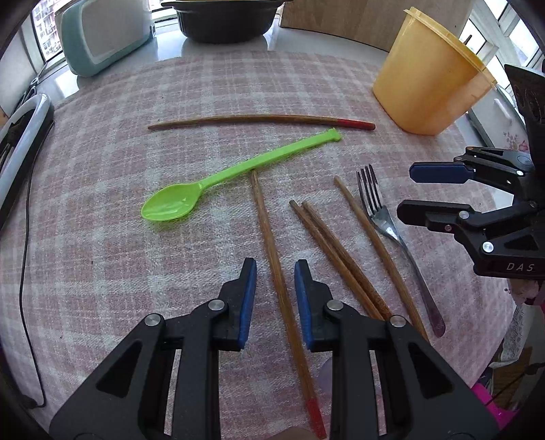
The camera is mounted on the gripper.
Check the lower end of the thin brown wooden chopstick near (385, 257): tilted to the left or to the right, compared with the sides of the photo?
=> to the right
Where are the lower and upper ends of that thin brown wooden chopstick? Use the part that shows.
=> (425, 342) and (335, 176)
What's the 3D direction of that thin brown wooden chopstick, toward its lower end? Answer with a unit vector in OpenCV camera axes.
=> x=0.49, y=0.85, z=-0.22
